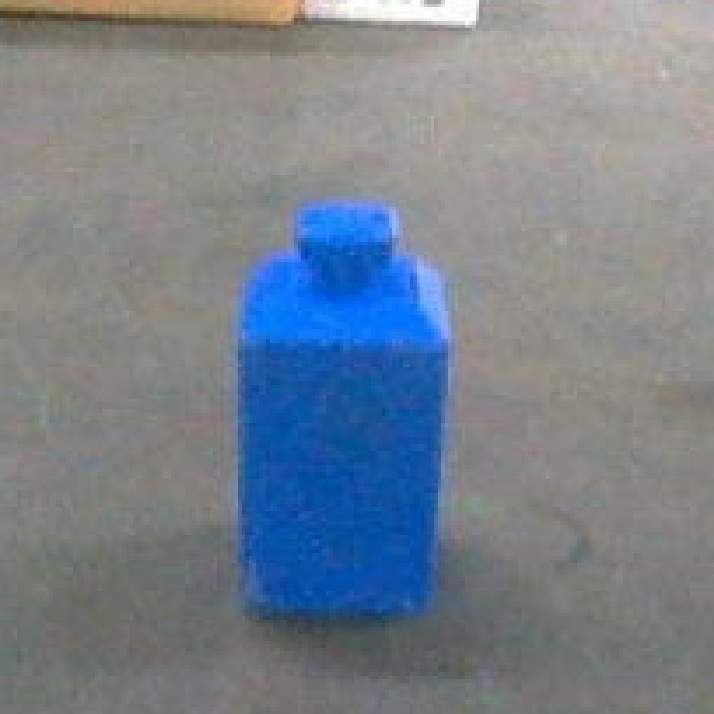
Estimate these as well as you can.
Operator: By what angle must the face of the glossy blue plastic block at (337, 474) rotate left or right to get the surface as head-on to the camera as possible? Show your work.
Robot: Normal (right, down, forward): x=0.02, y=0.35, z=-0.94
Result: Turn it left by 1 degree
